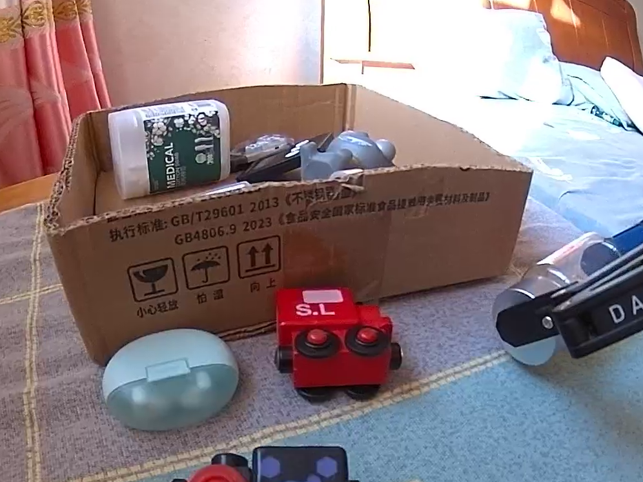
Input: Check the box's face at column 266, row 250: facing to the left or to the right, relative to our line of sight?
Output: Right.
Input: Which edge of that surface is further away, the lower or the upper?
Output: Lower.
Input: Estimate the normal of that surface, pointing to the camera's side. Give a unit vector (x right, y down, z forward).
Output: [0.39, 0.47, -0.79]
